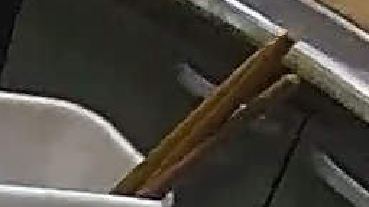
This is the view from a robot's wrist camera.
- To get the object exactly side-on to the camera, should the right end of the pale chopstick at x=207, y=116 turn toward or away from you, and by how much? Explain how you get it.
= Ends: right x=293, y=38; left x=120, y=195
Axis, left to right (right, down, forward): [0.70, -0.66, -0.29]
Result: turn it 17 deg away from me
